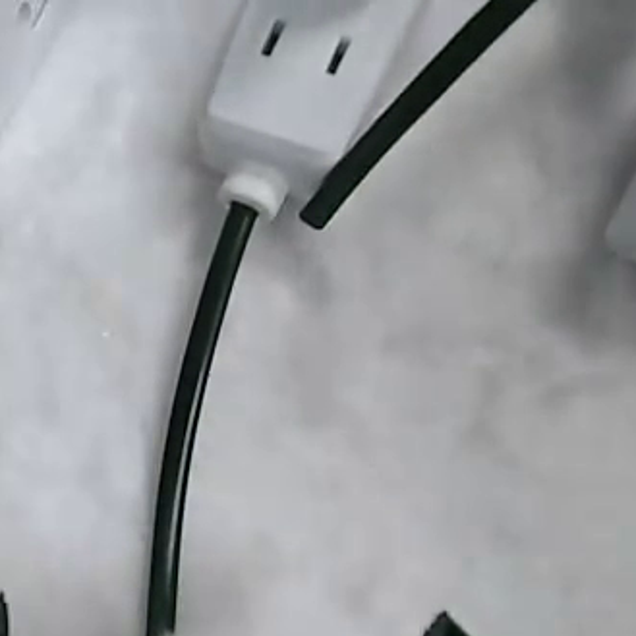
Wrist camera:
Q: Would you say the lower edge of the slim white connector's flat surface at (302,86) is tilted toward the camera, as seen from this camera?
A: yes
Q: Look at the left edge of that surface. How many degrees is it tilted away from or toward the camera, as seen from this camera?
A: toward the camera by 6°
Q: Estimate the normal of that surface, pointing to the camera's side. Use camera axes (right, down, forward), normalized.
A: [0.12, -0.24, -0.96]
